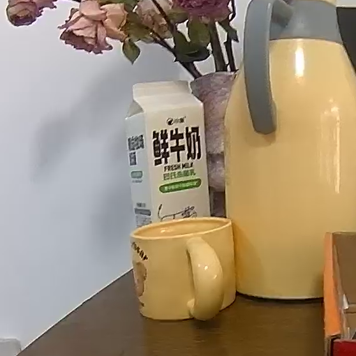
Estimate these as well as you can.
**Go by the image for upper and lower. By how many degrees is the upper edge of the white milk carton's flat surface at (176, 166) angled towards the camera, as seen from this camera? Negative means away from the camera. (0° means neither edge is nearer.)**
-2

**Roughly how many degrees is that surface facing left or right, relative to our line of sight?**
22 deg right.

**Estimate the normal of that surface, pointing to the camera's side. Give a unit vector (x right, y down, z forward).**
(0.38, -0.01, -0.92)

